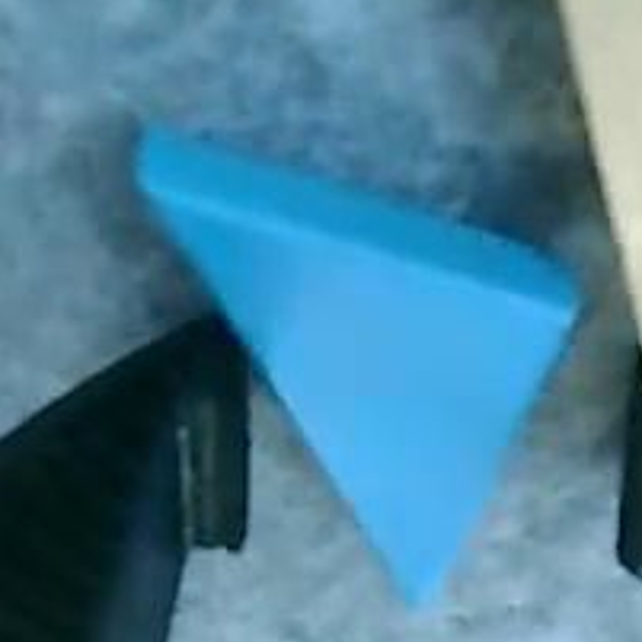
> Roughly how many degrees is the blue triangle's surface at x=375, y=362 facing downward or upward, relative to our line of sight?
Down by 42°.
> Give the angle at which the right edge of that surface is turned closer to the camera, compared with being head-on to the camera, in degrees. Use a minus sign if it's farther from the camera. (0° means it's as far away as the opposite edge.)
7
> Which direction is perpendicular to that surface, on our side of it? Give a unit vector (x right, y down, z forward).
x=-0.11, y=0.65, z=-0.76
